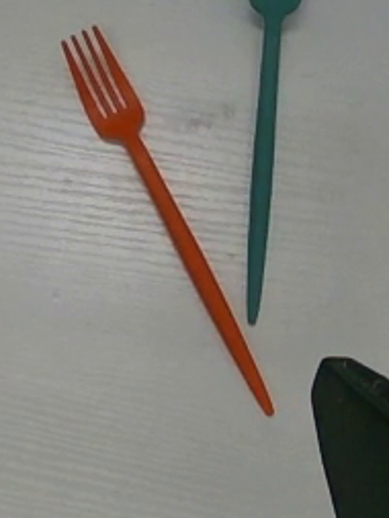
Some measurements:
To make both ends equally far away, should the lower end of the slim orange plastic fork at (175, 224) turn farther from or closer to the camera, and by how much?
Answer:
Turn it 14° farther from the camera.
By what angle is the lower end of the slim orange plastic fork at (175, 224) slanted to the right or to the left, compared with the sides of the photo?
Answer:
28° right.
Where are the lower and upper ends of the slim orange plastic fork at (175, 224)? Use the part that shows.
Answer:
(274, 413) and (74, 34)
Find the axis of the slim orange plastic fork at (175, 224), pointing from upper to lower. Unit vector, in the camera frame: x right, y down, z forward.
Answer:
x=0.46, y=0.87, z=-0.17
